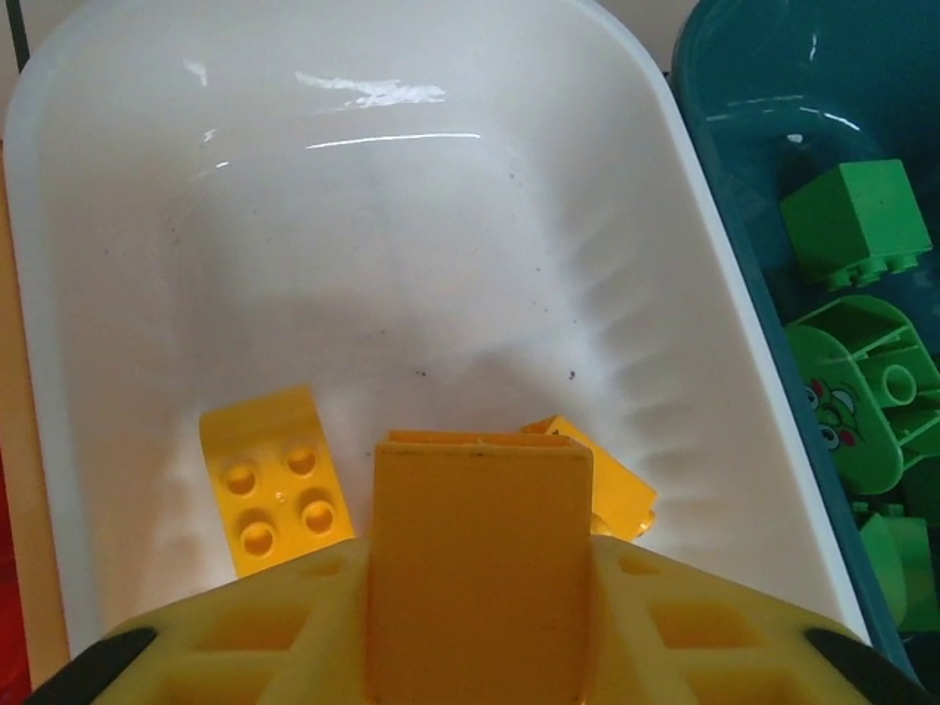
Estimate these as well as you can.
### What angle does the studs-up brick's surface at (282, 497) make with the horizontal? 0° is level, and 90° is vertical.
7°

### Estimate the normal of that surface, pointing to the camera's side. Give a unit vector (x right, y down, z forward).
x=0.24, y=-0.31, z=-0.92

